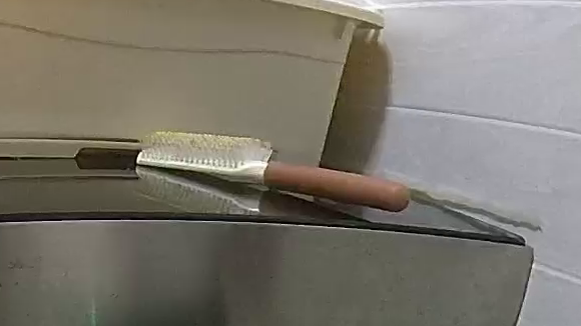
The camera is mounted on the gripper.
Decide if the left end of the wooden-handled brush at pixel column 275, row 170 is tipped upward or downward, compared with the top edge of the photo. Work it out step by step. Ends: left column 141, row 141; right column 408, row 206
Result: upward
